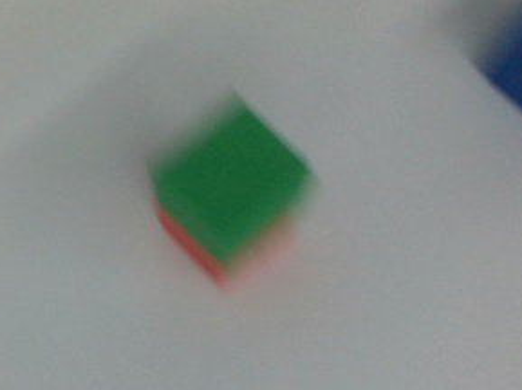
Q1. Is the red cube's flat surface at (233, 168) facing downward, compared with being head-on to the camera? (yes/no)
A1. No

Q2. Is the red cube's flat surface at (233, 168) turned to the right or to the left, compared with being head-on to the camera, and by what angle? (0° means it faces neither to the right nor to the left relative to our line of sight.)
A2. 0°

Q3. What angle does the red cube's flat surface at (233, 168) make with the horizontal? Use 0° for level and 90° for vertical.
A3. 9°

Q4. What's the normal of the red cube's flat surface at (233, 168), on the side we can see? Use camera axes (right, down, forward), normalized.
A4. [0.04, -0.19, -0.98]

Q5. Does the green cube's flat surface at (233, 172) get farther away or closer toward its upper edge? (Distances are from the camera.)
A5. Farther away

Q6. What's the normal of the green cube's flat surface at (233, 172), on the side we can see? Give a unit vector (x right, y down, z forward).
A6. [0.04, -0.19, -0.98]

